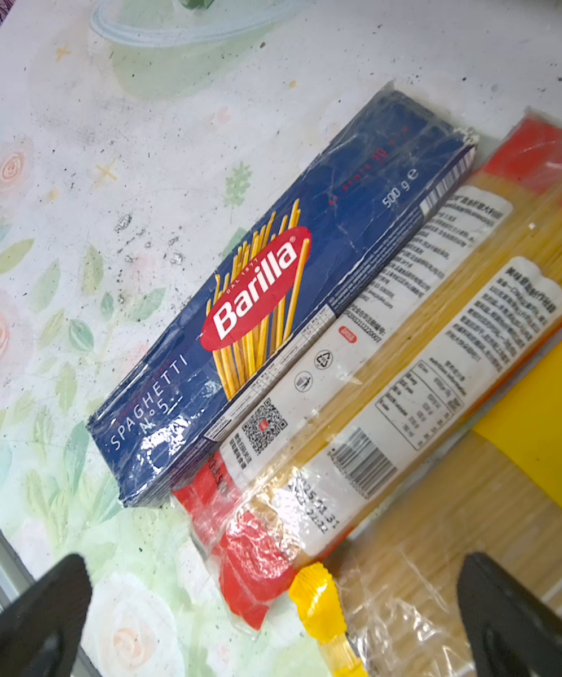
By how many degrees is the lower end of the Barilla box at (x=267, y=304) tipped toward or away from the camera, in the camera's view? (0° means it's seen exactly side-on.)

away from the camera by 1 degree

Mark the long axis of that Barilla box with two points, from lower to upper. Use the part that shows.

(x=104, y=486) and (x=446, y=103)

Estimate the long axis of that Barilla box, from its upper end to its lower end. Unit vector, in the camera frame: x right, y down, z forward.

(-0.70, 0.72, 0.05)

